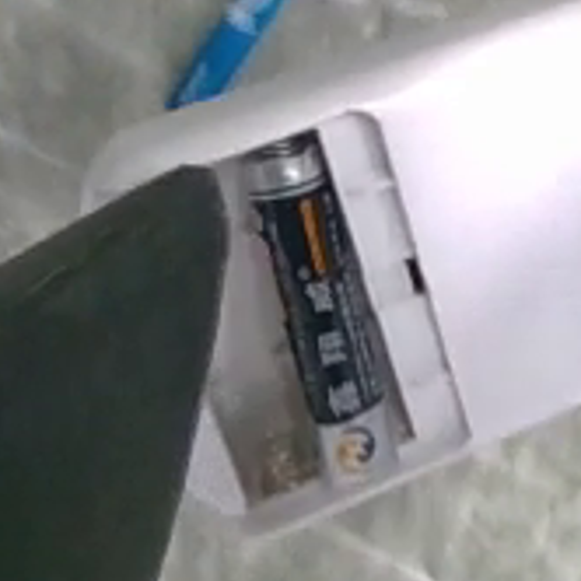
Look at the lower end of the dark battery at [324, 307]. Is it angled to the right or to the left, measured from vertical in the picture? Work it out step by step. Ends: lower [371, 478]; upper [278, 141]
Result: right
